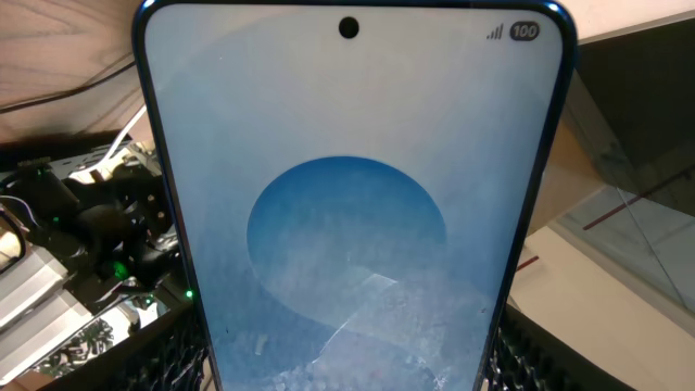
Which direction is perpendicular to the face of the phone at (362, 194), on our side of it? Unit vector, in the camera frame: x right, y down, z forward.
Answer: [-0.05, 0.39, -0.92]
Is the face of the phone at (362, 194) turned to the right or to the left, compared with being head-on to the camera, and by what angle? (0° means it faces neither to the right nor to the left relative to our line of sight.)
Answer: 1 degree left
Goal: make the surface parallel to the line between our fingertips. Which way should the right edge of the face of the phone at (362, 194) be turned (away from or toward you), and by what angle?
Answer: Turn it 2 degrees away from me
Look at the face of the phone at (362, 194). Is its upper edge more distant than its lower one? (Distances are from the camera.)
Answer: No
